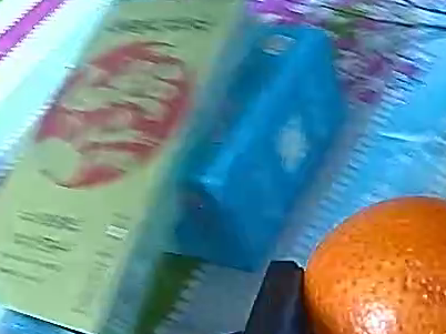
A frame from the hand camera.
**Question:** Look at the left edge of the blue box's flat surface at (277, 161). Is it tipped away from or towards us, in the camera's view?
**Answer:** towards

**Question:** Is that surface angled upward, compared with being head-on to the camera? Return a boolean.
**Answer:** false

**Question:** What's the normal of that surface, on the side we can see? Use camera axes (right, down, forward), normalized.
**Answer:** x=0.83, y=0.10, z=-0.55

